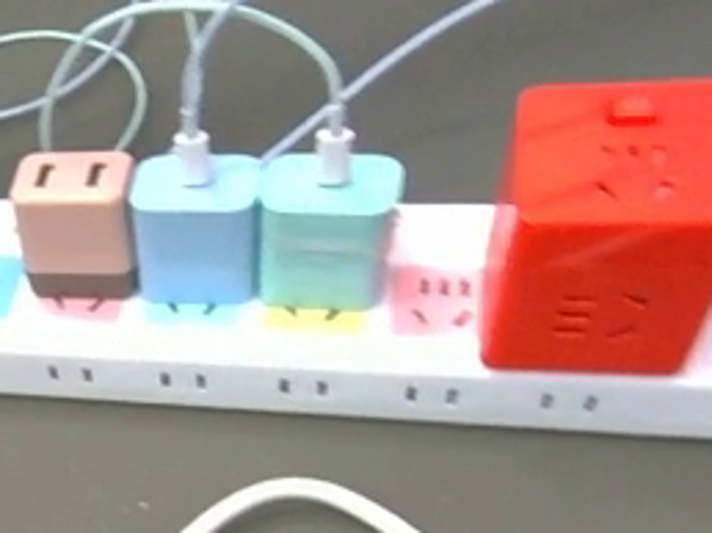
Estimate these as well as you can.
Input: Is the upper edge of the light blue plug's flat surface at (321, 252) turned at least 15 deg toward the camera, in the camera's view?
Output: yes
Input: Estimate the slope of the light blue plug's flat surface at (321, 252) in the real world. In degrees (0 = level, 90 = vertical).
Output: 88 deg
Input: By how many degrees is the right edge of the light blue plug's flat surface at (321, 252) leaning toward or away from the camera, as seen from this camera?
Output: toward the camera by 4 deg
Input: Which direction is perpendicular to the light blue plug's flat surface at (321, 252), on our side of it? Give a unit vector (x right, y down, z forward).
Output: (-0.04, 0.65, -0.76)
